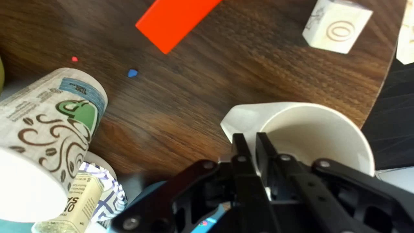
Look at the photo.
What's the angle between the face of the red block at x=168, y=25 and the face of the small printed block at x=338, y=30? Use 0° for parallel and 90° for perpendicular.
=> 3 degrees
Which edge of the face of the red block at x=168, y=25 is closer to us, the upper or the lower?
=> upper
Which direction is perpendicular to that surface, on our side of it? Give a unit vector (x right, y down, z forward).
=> [-0.05, 0.63, -0.77]
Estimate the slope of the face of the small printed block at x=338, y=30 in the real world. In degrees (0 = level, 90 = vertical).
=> 3 degrees
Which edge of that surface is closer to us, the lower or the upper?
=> upper
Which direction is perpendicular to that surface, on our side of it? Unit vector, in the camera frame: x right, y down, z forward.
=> [-0.07, 0.59, -0.80]
